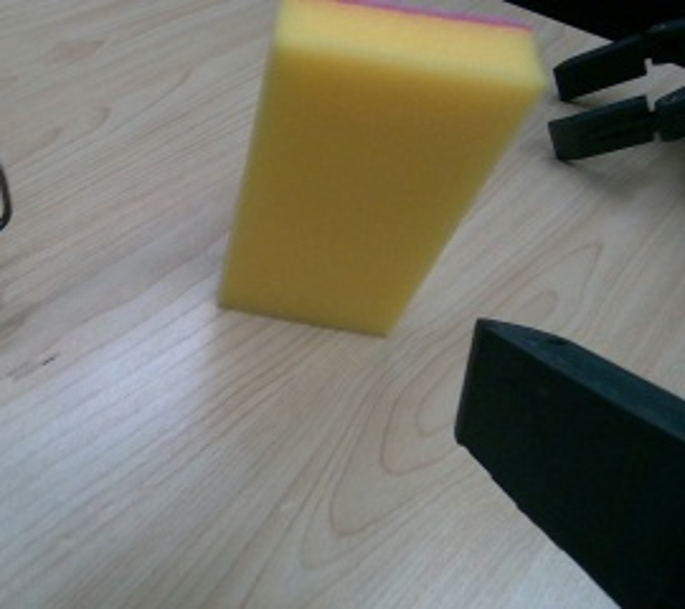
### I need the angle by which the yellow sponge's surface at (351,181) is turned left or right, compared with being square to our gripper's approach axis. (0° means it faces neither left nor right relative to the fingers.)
13 deg left

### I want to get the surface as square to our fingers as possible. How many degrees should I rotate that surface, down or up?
turn it 32 deg up

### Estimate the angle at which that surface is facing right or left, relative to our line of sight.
4 deg right

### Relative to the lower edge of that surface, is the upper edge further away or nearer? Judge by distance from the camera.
nearer

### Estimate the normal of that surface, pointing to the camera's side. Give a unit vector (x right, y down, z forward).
x=0.02, y=0.75, z=-0.66

